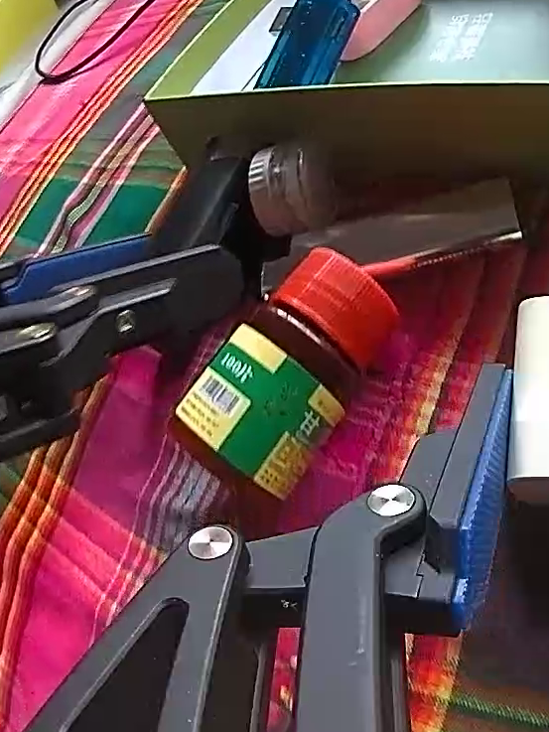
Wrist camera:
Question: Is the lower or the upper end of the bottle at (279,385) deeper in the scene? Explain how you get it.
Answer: Ends: upper (364,270); lower (200,502)
Axis, lower to upper (right, down, forward): (0.60, -0.78, 0.16)
Result: upper

